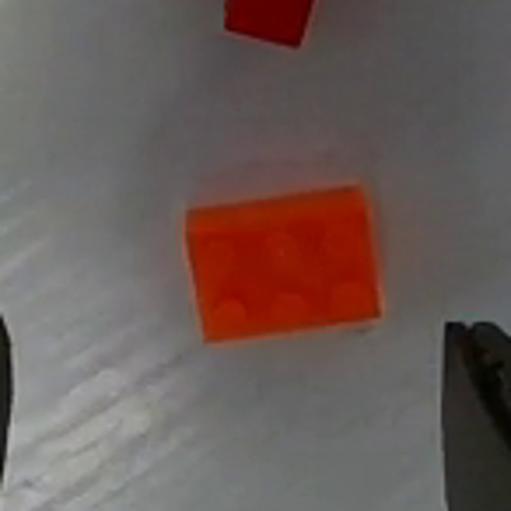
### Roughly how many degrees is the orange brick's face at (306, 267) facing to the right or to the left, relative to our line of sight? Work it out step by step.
Normal (right, down, forward): (0.00, 0.21, -0.98)
Result: 2° right

